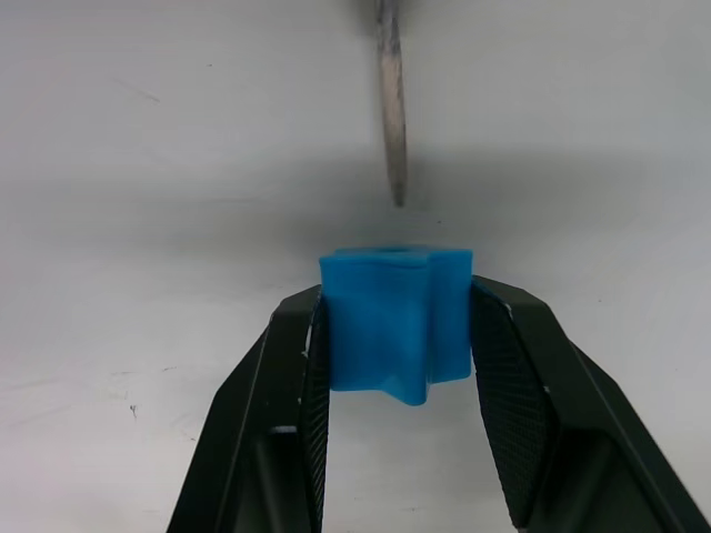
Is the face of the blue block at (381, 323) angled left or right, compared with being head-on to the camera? left
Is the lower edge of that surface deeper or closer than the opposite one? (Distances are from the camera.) deeper
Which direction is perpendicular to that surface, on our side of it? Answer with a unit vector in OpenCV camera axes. [-0.21, 0.09, -0.97]
